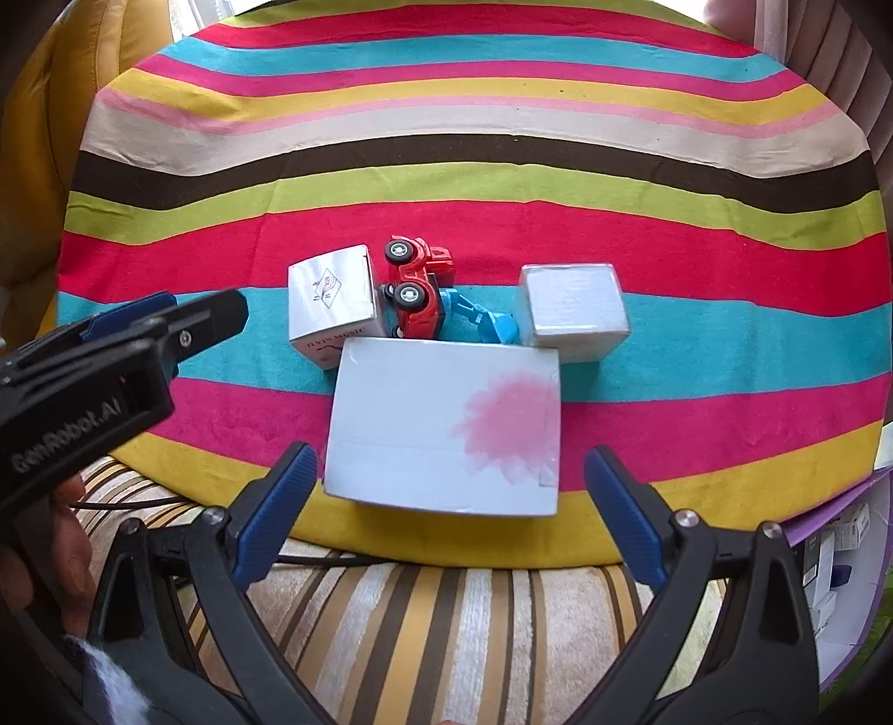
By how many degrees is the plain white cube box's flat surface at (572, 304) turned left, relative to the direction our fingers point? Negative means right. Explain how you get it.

Normal (right, down, forward): (-0.03, -0.29, -0.96)
Fingers: (0.02, -0.30, 0.95)
Result: 1

